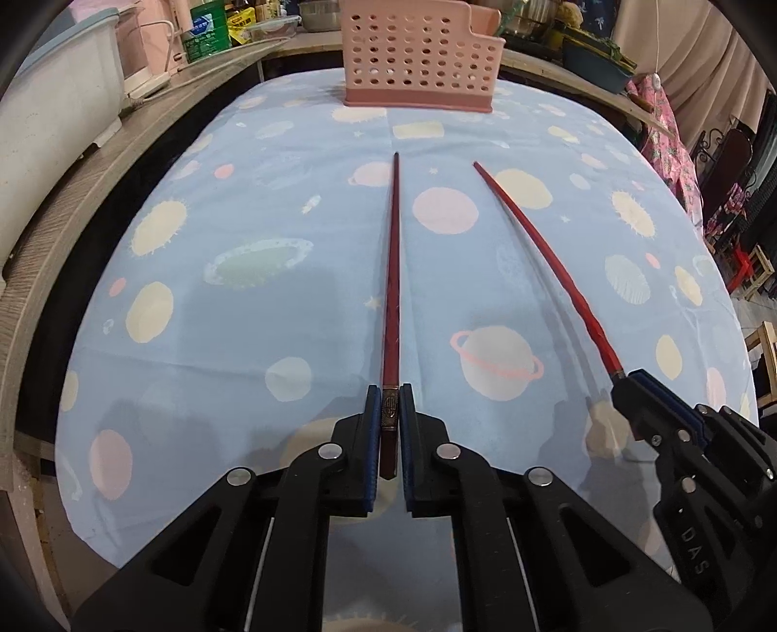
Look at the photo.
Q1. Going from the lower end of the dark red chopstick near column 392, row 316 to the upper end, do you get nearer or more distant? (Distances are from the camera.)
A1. More distant.

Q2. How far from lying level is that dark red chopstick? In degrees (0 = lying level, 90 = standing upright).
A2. 5 deg.

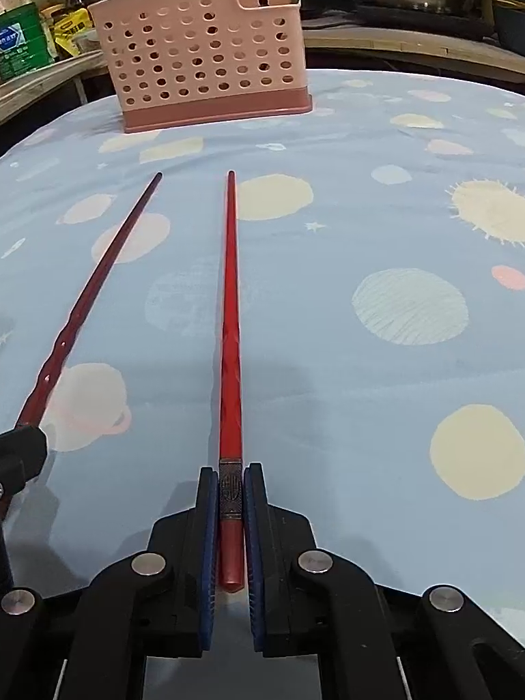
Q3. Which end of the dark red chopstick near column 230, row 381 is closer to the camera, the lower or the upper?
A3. Lower.

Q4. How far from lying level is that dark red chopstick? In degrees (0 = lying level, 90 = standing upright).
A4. 2 deg.

